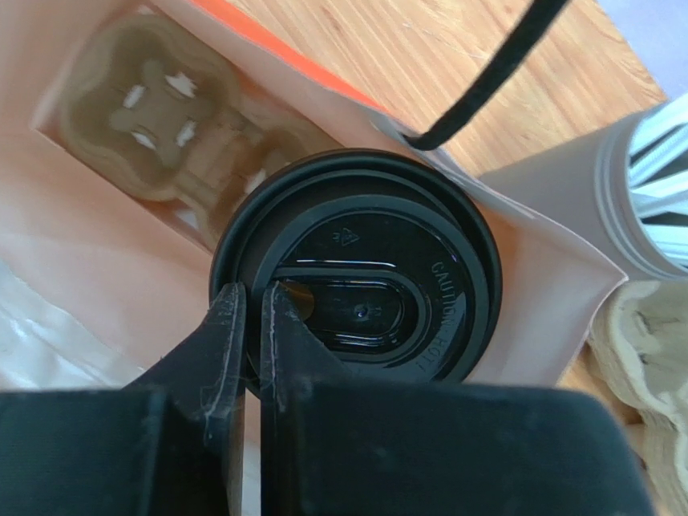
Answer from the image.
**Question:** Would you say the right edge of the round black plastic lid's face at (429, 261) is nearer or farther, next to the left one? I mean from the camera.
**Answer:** farther

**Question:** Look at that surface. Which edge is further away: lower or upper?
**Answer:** the lower edge

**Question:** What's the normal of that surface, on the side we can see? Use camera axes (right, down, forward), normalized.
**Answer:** x=0.14, y=0.22, z=-0.97

